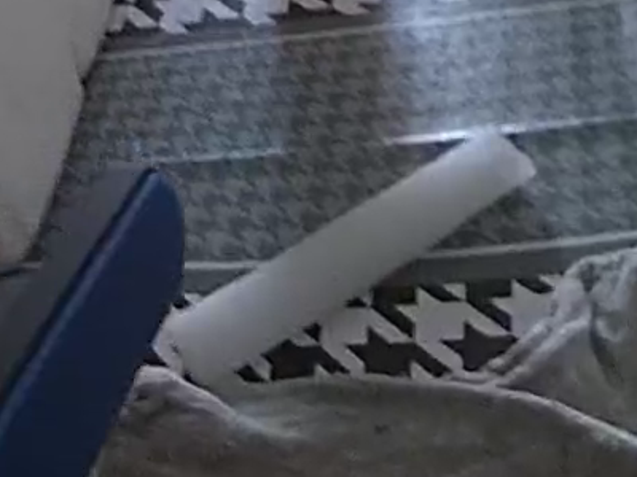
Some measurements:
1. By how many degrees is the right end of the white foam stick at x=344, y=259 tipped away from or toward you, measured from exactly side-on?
Away from me by 8 deg.
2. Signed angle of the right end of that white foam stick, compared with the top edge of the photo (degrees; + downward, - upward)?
-32
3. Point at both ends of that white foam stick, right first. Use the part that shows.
x=521, y=145 and x=166, y=366
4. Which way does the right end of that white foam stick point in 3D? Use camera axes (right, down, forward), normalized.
(0.84, -0.53, 0.12)
